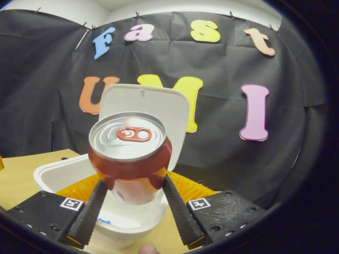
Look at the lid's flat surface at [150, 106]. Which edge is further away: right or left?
the left edge

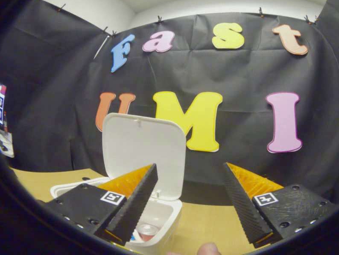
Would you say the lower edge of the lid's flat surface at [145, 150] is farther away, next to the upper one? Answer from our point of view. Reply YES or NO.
YES

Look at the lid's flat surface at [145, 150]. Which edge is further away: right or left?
the left edge

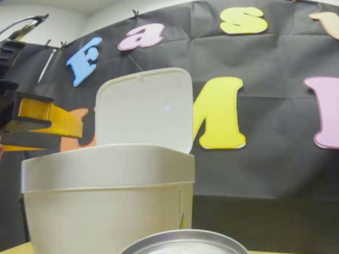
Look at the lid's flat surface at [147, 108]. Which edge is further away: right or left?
the left edge

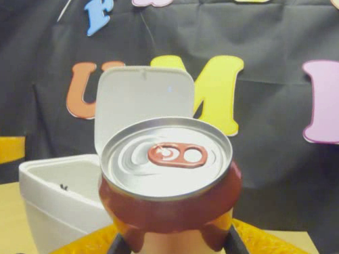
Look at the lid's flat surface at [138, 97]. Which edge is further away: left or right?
the left edge

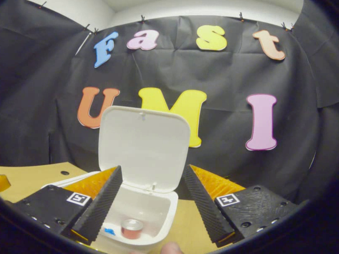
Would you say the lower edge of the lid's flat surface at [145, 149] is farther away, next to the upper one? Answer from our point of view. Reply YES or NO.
YES

